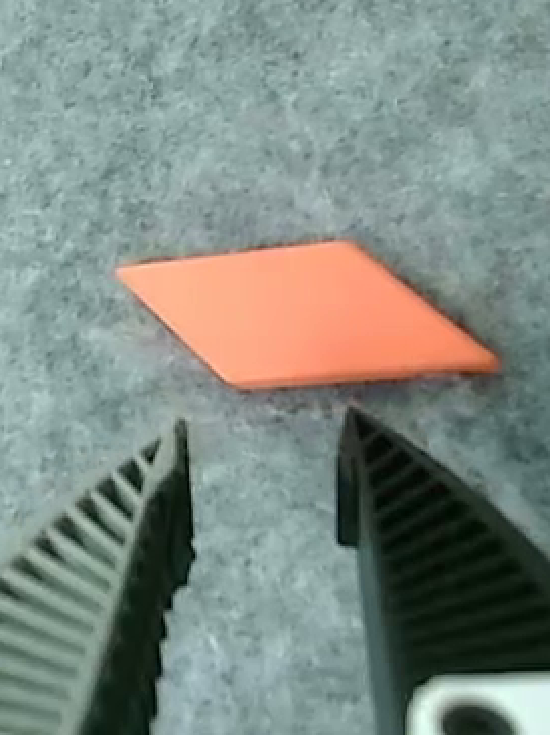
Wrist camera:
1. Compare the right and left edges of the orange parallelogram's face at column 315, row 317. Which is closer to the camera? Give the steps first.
Normal (right, down, forward): [-0.30, -0.13, -0.94]
Result: right
